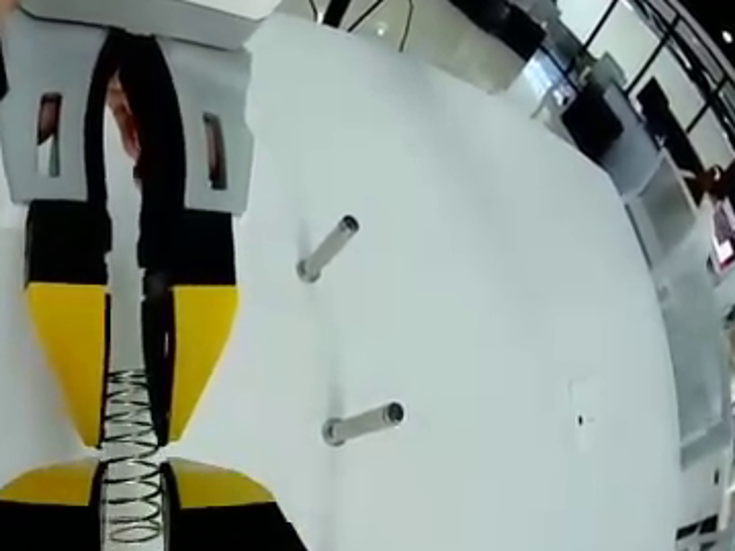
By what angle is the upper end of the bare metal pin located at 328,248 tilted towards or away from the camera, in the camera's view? 44 degrees towards
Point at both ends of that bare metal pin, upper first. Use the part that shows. 355,218 and 300,278
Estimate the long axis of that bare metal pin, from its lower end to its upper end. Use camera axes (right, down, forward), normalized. x=0.57, y=-0.48, z=-0.67
